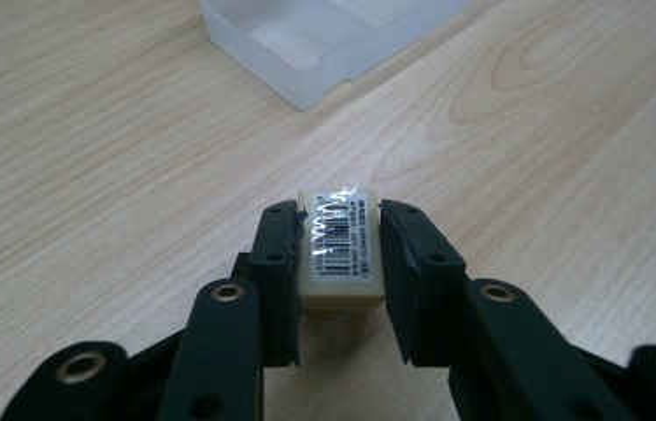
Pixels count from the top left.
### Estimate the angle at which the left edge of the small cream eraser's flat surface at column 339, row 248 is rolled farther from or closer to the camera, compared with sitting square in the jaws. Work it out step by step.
Normal (right, down, forward): (0.08, -0.55, -0.83)
Line between the fingertips: (1.00, 0.00, 0.07)
Result: 1° closer

